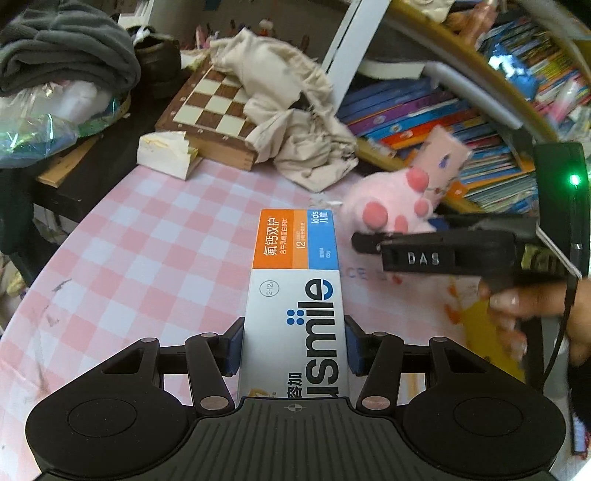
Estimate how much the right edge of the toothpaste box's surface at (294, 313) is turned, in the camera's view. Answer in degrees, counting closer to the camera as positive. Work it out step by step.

Normal (right, down, forward): [0.00, -0.68, -0.73]
Result: 0

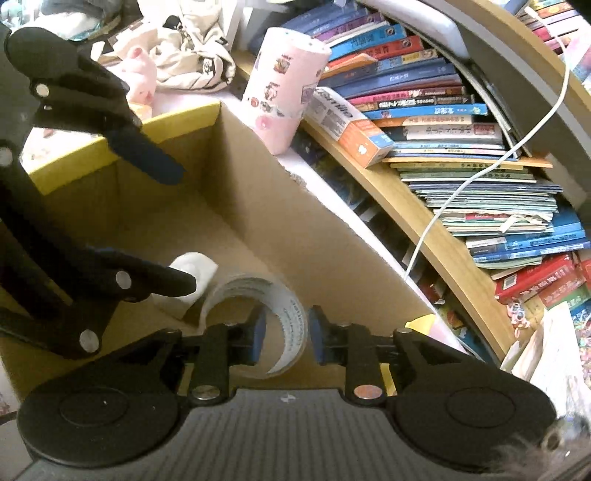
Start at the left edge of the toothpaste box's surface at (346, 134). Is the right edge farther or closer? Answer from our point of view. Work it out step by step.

Normal (right, down, forward): [-0.61, 0.33, -0.72]
Result: Closer

